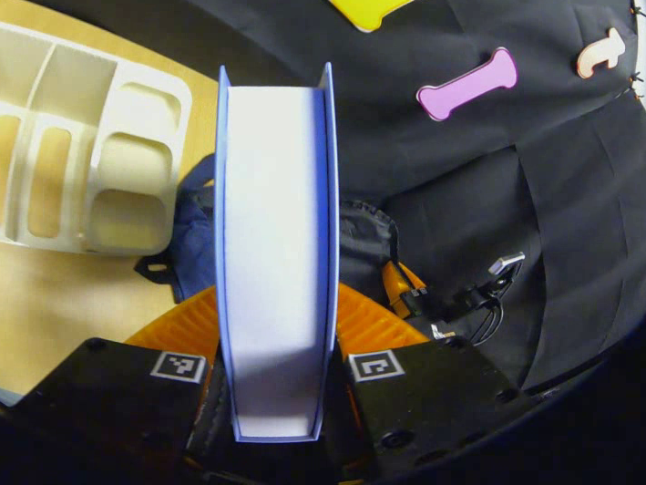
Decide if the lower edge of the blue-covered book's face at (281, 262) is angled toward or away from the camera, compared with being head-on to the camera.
Away from the camera

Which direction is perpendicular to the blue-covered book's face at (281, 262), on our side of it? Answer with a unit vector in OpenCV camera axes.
[0.21, 0.14, -0.97]

